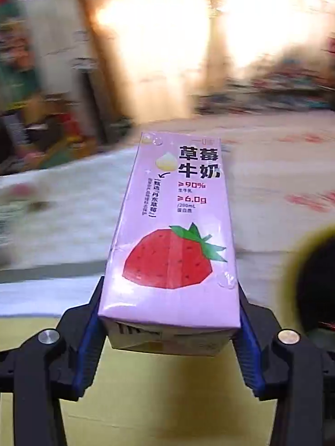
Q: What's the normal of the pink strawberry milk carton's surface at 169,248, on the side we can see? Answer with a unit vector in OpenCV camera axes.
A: (0.05, -0.61, -0.79)
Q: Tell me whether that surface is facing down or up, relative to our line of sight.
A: Up
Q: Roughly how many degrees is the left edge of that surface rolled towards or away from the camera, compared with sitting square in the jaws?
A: 3° towards the camera
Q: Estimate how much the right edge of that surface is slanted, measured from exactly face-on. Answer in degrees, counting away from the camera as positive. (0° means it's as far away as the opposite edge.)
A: 4
